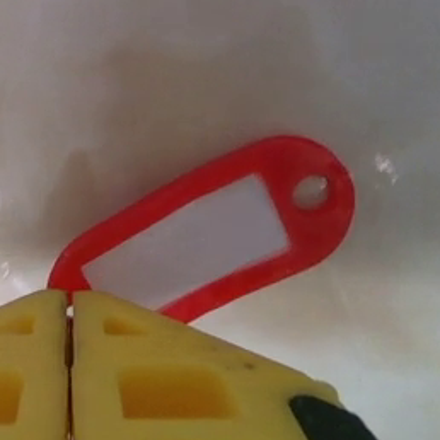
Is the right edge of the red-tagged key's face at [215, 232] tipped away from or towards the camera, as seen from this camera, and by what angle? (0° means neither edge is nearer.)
away by 8°
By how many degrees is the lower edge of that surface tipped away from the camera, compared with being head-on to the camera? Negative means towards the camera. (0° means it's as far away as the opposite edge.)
30
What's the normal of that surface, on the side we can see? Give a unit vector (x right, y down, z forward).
x=0.12, y=0.48, z=-0.87
